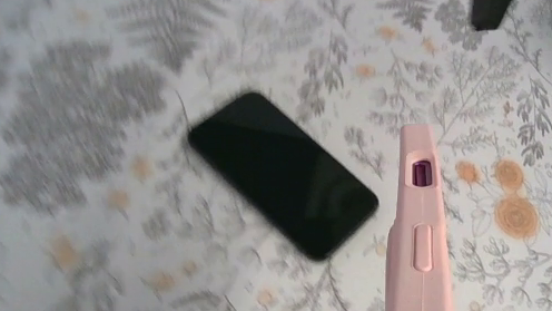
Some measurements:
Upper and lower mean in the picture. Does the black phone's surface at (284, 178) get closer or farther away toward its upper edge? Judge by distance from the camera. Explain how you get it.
Normal (right, down, forward): [0.00, -0.50, -0.86]
Result: farther away
